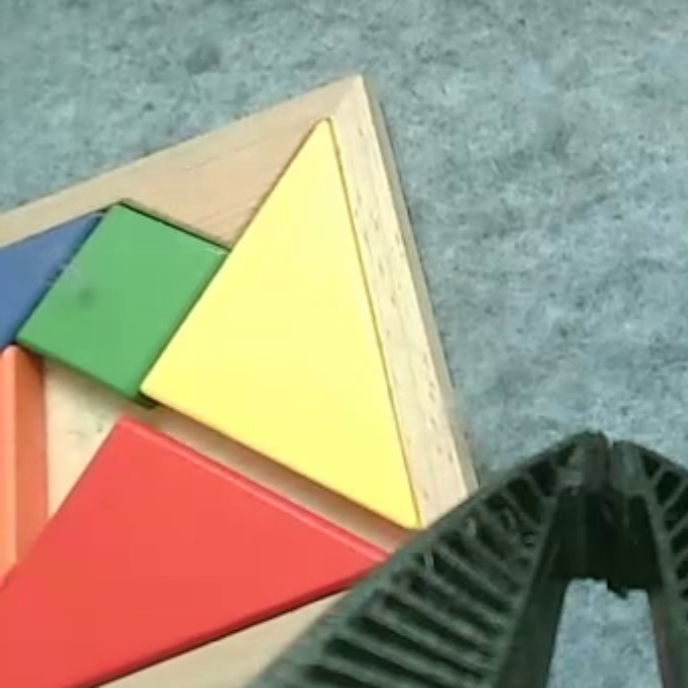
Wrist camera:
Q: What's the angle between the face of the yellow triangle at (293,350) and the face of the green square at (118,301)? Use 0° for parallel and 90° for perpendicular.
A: 2 degrees.
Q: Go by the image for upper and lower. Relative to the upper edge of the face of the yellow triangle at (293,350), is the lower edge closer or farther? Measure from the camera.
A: Closer.
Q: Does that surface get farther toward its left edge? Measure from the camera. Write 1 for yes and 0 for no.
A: 1
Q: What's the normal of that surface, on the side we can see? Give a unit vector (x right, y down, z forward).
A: [-0.44, -0.36, -0.82]
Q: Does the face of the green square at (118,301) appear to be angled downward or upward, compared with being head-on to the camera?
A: Up.
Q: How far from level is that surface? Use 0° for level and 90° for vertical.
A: 1 degree.
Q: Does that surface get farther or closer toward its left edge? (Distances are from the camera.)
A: Farther.
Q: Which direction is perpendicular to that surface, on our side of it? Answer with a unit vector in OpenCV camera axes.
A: [-0.47, -0.36, -0.81]
